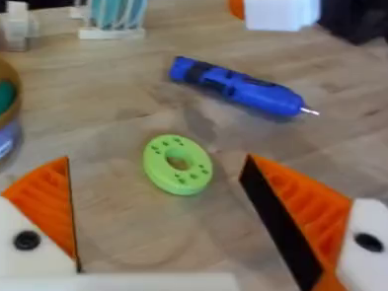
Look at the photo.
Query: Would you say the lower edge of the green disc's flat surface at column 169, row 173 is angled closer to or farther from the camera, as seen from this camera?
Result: closer
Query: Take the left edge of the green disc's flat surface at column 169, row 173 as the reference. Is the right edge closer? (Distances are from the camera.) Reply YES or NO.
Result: NO
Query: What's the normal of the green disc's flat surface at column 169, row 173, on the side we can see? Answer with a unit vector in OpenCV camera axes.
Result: [0.35, -0.64, -0.69]
